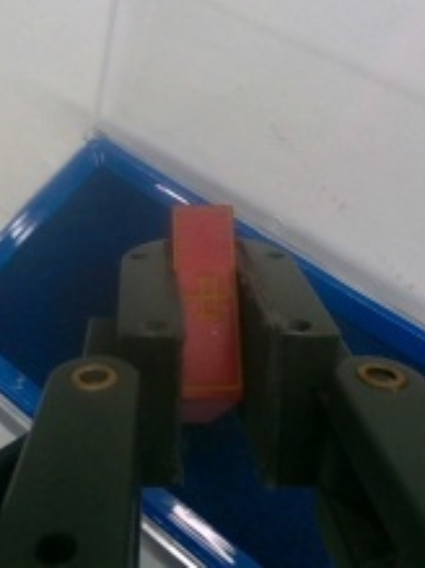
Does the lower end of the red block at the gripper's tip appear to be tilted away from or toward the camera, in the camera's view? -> toward the camera
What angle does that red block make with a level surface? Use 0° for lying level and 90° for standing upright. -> 2 degrees
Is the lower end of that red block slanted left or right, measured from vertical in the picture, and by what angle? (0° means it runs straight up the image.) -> 4 degrees right
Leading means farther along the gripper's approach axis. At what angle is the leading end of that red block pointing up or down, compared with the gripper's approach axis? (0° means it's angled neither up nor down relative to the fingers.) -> 47 degrees up
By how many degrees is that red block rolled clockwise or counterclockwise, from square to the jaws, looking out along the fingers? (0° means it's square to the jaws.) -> 1 degree counterclockwise
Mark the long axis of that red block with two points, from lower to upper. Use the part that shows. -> (x=215, y=421) and (x=201, y=205)
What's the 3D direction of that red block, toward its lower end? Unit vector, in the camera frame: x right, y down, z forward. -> [0.06, 0.92, -0.38]
